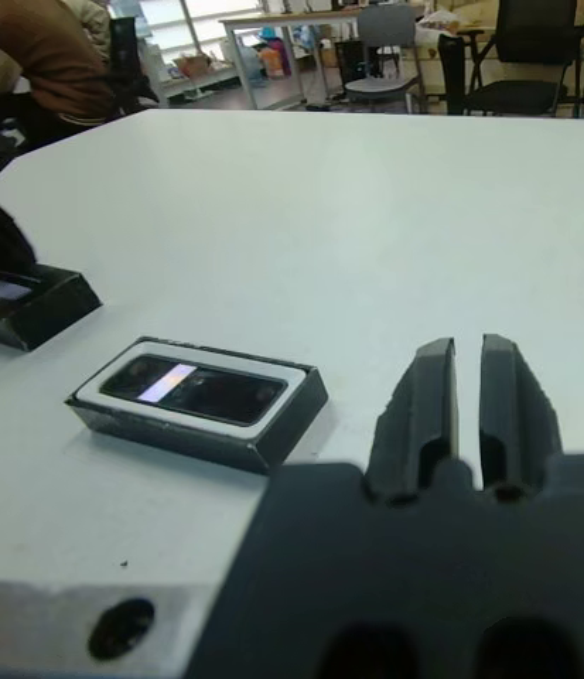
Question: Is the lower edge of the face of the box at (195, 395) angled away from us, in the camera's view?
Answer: no

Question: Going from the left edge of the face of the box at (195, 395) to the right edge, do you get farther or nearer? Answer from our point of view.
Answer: nearer

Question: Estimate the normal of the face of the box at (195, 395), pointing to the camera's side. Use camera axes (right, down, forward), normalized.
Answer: x=-0.29, y=-0.77, z=-0.57

